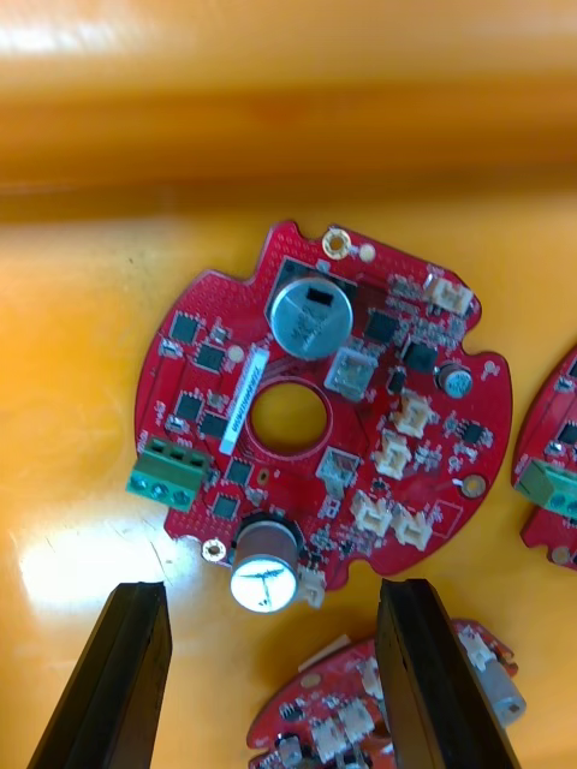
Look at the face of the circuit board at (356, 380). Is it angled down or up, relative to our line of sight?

Down.

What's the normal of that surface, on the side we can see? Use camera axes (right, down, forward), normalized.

x=0.00, y=0.30, z=-0.95

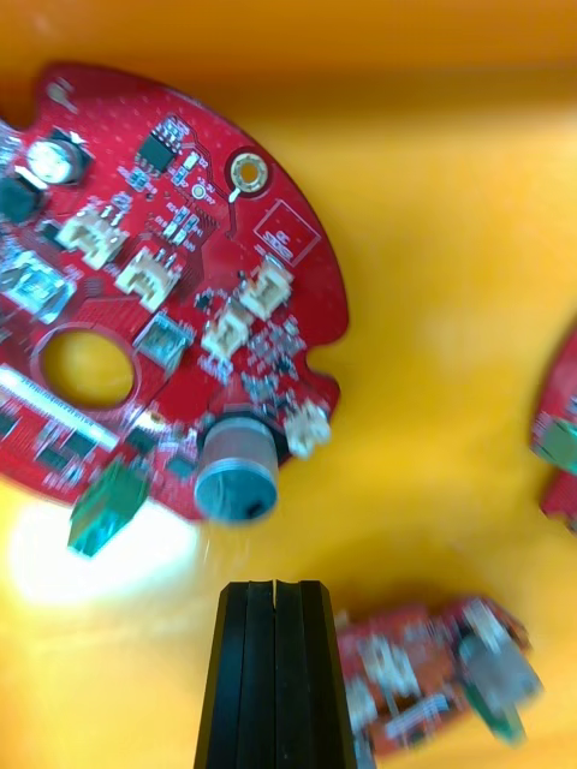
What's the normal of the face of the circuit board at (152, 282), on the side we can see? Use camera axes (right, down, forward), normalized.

x=0.11, y=0.49, z=-0.87

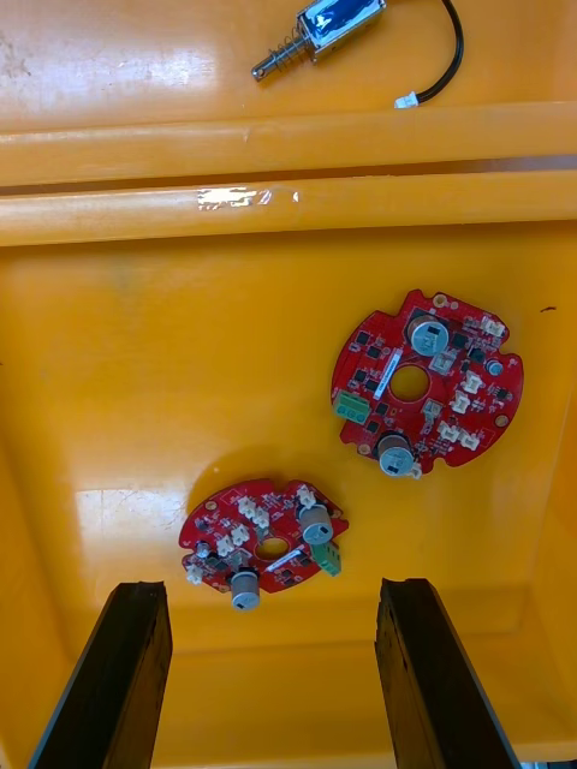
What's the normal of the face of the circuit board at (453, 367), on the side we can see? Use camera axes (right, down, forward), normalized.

x=-0.11, y=0.33, z=-0.94

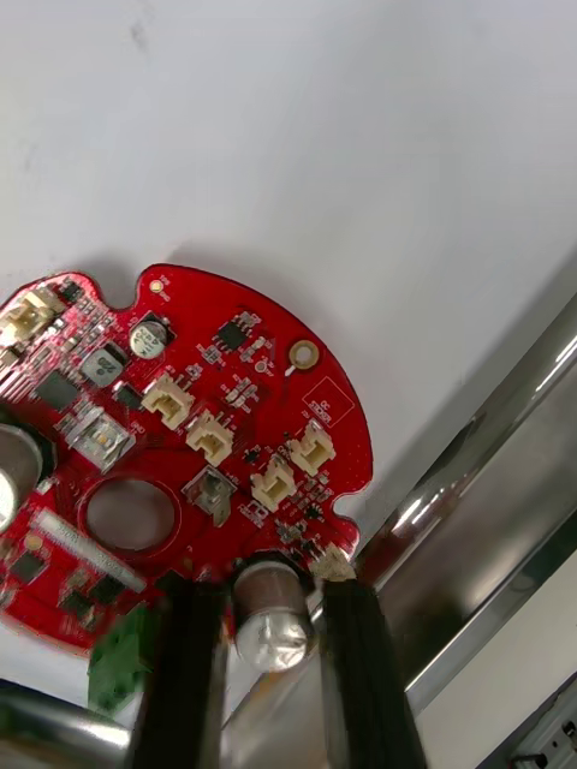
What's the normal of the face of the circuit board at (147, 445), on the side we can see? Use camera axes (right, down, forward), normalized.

x=0.16, y=0.39, z=-0.91

